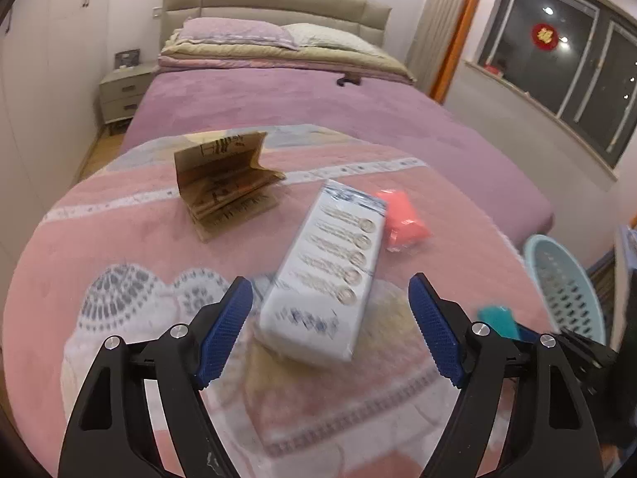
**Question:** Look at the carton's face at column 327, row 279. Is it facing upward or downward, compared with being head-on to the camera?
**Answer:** upward

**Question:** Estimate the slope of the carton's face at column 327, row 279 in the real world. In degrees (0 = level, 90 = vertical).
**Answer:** 2°

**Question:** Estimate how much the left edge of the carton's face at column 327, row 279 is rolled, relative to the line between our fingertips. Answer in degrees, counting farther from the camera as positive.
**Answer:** -11

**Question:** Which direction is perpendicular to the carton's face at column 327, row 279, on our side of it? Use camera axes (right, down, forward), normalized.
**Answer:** x=0.16, y=-0.58, z=-0.80

